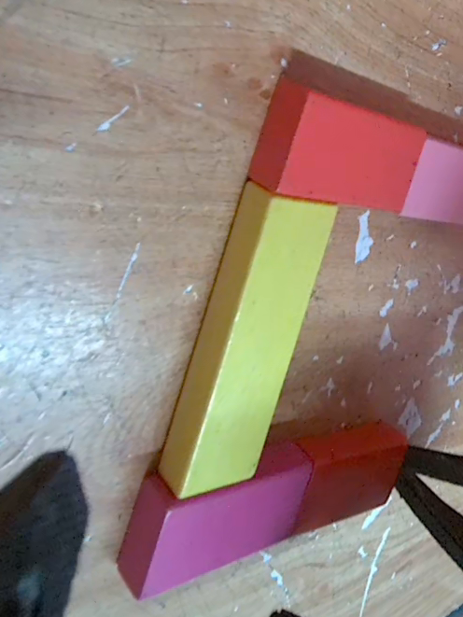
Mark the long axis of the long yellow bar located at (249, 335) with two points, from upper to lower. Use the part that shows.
(293, 190) and (197, 503)
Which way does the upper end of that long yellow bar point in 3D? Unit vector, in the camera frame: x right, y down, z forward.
(0.27, -0.90, -0.35)
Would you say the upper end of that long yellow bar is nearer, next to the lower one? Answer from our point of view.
Yes
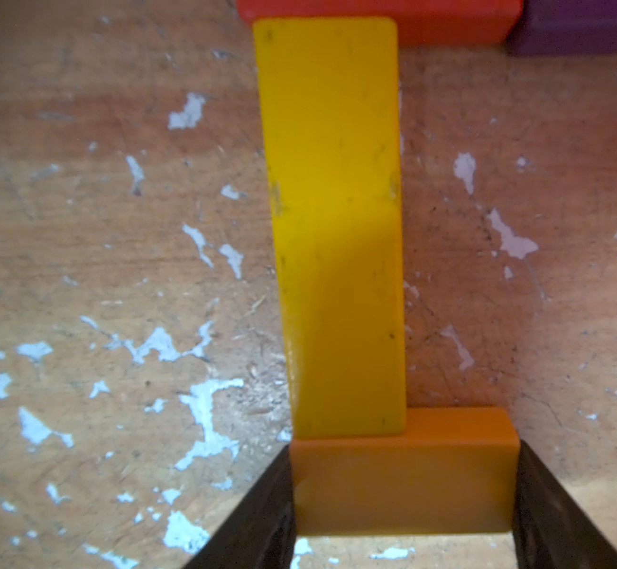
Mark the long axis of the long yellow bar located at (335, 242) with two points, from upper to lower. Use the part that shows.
(315, 12) and (352, 441)
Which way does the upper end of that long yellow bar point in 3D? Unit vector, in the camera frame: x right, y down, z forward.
(-0.11, -0.98, -0.18)
